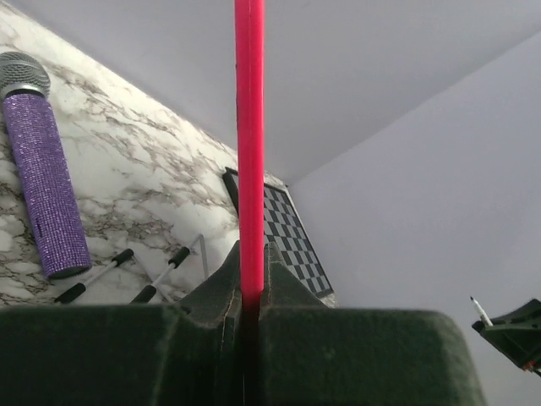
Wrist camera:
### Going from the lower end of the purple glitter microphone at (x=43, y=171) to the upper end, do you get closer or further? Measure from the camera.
further

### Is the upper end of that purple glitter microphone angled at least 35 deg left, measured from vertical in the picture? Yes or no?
no

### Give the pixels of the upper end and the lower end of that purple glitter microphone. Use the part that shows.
(x=14, y=51) and (x=68, y=276)

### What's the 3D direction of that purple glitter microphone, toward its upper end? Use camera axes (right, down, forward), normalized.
[-0.38, -0.89, 0.26]

